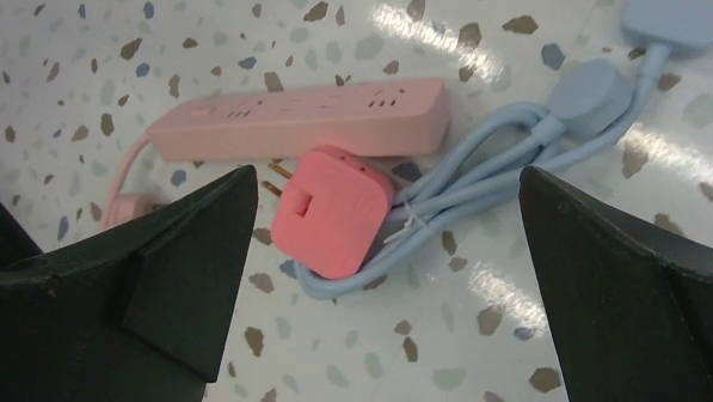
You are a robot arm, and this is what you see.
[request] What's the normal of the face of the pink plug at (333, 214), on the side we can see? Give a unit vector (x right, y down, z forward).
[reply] x=-0.29, y=0.27, z=-0.92
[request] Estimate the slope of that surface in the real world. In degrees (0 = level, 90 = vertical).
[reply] 17 deg
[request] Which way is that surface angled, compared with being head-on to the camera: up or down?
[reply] down
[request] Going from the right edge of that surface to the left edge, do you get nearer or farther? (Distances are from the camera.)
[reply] farther
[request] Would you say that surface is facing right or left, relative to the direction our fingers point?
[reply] left
